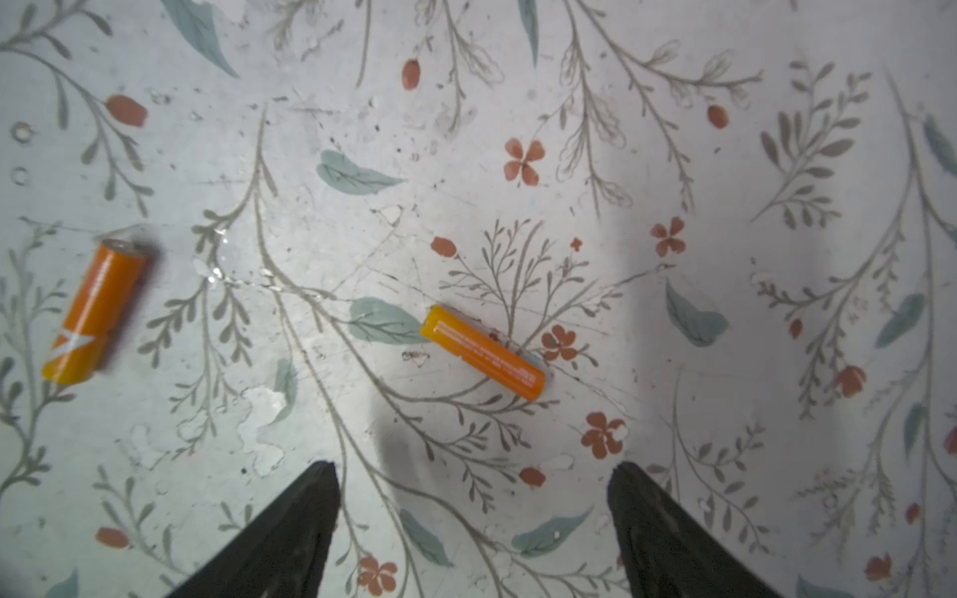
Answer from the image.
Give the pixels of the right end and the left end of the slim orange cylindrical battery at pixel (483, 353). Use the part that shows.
(542, 391) and (427, 317)
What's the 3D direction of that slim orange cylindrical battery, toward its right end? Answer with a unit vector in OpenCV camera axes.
(0.84, 0.53, 0.15)
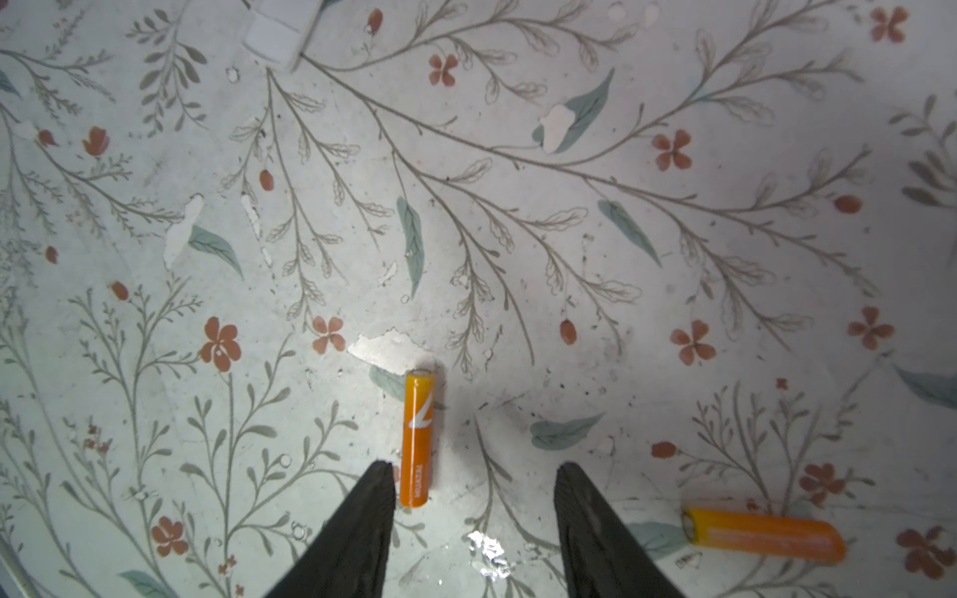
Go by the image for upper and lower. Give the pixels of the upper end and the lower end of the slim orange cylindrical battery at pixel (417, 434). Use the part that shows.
(421, 369) and (413, 507)
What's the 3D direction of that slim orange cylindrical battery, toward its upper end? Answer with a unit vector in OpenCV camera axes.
(0.06, -1.00, -0.02)
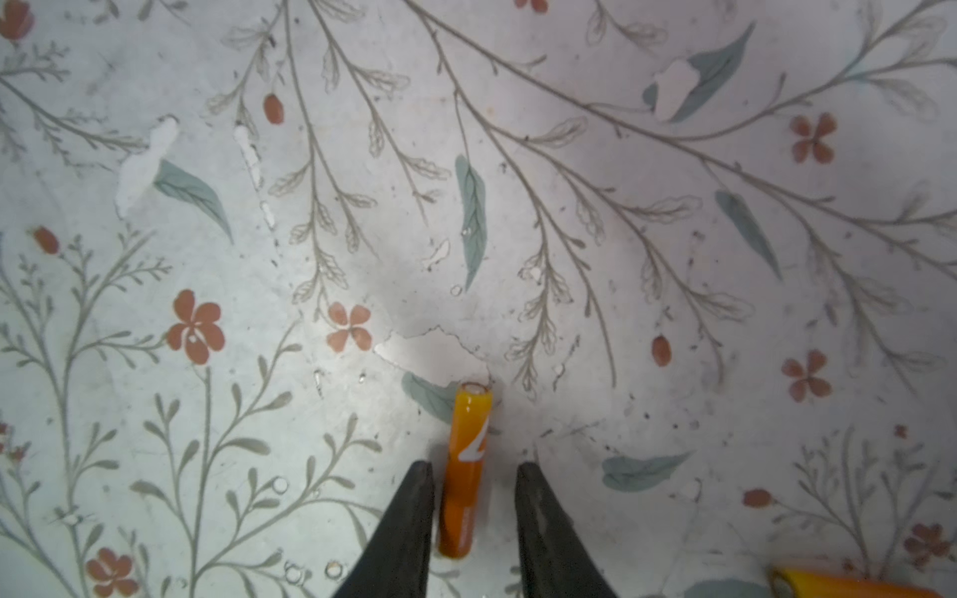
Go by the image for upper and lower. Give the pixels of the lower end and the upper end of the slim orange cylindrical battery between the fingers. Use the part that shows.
(451, 557) and (477, 383)
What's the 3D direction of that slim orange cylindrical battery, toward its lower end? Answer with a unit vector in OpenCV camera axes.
(-0.16, 0.98, 0.09)
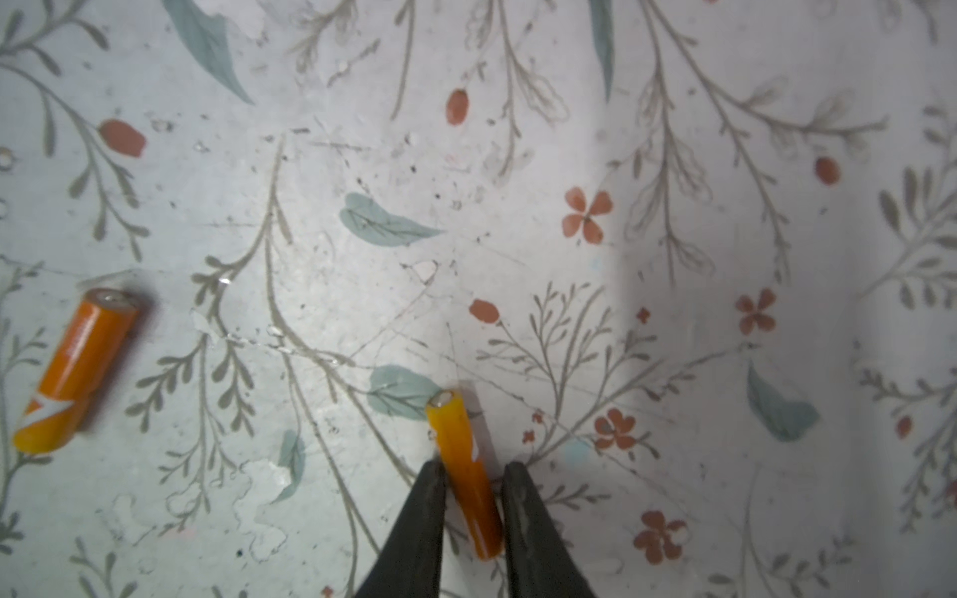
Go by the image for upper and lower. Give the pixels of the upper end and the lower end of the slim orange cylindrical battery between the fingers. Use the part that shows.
(440, 392) and (495, 556)
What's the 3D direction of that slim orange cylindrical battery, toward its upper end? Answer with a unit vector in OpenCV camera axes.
(-0.31, -0.94, -0.14)
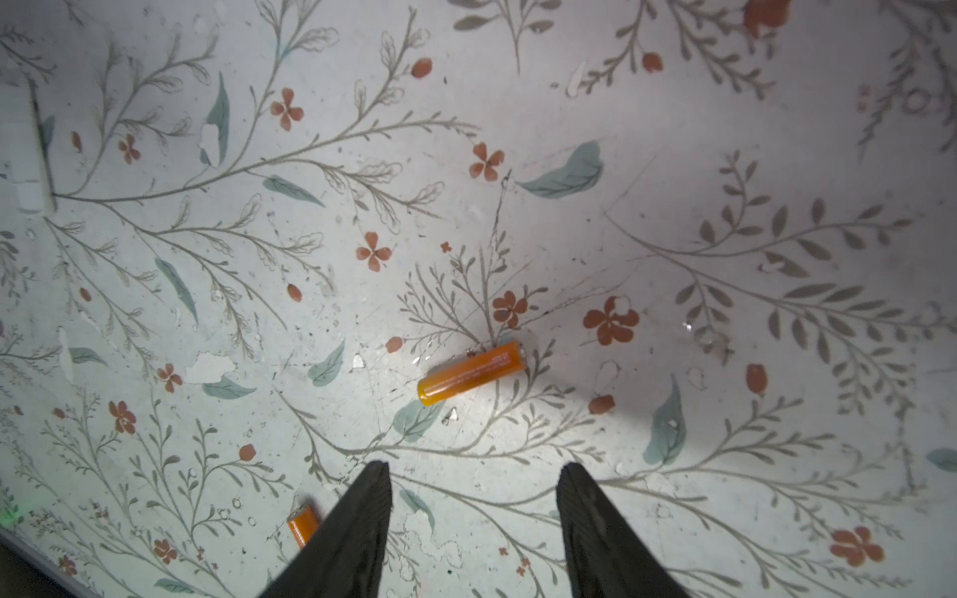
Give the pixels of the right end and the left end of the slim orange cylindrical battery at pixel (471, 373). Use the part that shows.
(522, 352) and (418, 395)
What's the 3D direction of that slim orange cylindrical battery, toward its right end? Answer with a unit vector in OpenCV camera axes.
(0.88, -0.39, -0.28)
